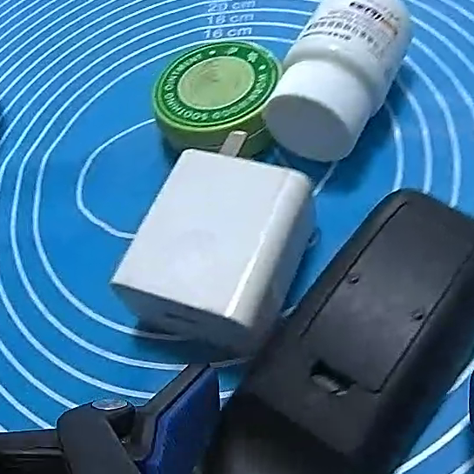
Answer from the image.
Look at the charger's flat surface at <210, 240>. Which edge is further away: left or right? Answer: the left edge
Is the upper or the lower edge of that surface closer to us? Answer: the lower edge
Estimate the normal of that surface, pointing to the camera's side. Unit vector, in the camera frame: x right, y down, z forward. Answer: x=-0.20, y=-0.54, z=-0.82
